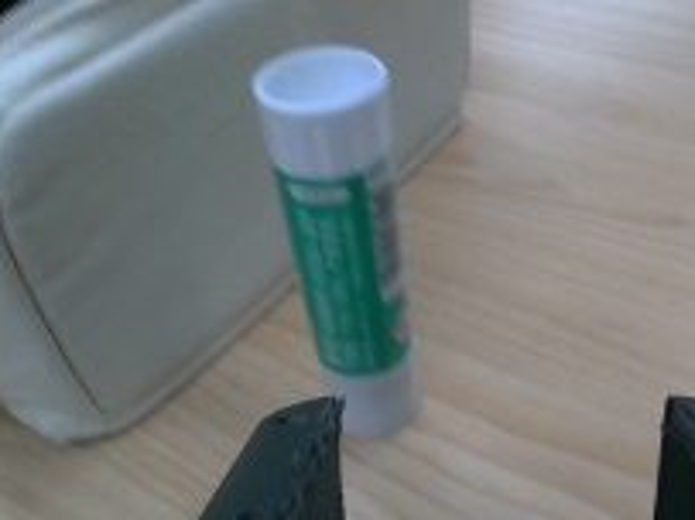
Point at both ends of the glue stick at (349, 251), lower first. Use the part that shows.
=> (382, 436) and (313, 46)
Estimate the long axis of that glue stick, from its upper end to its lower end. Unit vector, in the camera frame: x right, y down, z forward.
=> (0.14, 0.80, 0.59)
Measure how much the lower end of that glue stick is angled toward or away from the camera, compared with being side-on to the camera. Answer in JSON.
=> {"direction": "away", "degrees": 38}
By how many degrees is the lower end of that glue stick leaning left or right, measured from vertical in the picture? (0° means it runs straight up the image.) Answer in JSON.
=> {"direction": "right", "degrees": 10}
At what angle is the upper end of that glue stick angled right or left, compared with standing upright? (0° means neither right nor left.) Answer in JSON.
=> {"direction": "none", "degrees": 0}
